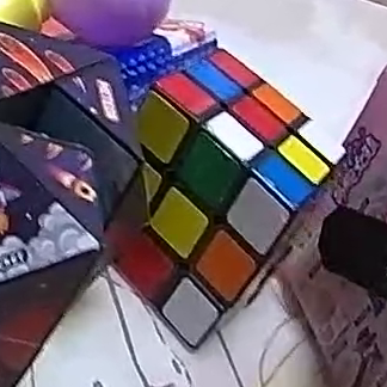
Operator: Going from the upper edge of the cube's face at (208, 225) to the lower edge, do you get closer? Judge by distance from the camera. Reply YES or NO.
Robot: NO
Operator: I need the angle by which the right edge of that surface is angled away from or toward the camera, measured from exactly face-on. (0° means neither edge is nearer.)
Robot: 30° toward
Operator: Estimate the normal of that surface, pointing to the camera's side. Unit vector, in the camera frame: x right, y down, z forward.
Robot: [-0.49, 0.28, -0.82]
